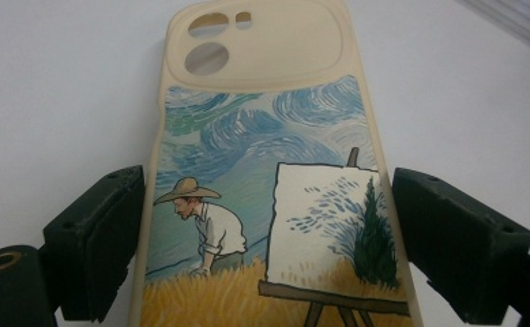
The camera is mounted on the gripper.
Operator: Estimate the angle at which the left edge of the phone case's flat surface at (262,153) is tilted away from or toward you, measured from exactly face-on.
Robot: 0 deg
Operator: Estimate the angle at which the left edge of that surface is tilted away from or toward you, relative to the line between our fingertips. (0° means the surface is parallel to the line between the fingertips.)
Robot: 3 deg away from me
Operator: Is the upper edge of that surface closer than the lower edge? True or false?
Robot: false
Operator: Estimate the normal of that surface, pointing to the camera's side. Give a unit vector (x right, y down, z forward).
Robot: (0.02, -0.43, -0.90)
